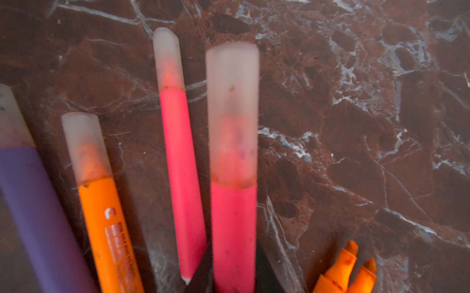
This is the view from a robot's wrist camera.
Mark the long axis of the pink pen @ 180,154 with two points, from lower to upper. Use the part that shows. 197,280 and 163,27
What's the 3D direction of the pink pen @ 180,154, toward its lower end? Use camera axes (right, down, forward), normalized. [0.18, 0.98, -0.12]
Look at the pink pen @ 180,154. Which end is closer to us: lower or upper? The lower end.
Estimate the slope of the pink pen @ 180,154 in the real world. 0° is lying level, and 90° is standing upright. 0 degrees.
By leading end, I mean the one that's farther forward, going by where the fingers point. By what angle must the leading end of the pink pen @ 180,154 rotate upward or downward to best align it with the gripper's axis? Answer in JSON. {"turn": "down", "degrees": 56}
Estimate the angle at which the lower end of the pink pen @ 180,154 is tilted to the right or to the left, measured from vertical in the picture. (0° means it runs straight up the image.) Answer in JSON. {"direction": "right", "degrees": 8}
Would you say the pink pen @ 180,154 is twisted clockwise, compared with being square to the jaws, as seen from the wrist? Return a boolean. False
